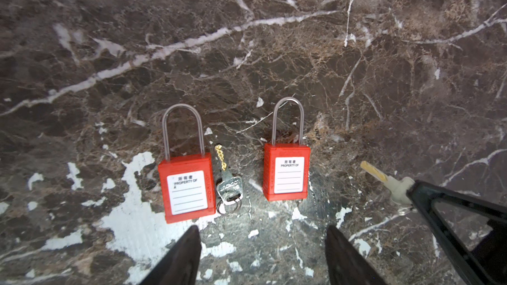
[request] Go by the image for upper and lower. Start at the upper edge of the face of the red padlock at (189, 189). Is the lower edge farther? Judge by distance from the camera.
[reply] yes
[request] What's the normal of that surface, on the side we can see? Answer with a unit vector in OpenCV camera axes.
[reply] x=0.20, y=0.17, z=-0.97
